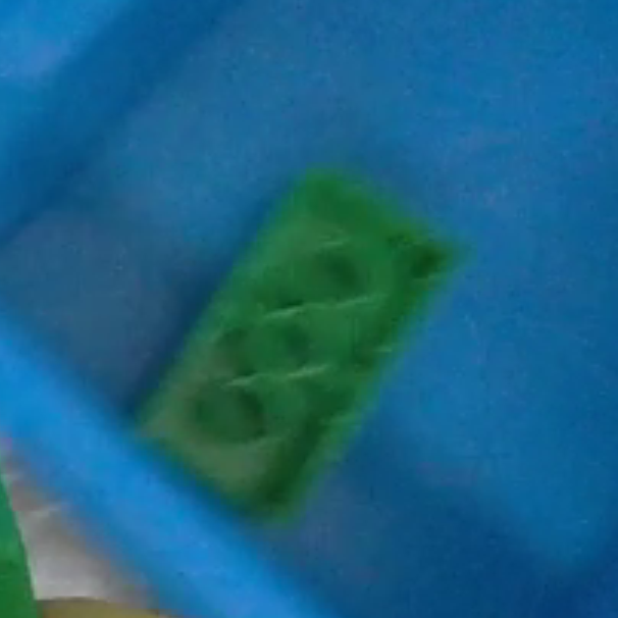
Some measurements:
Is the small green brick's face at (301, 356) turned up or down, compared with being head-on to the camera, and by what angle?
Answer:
Up by 7 degrees
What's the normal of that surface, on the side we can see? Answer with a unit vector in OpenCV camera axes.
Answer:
(0.15, -0.16, -0.98)
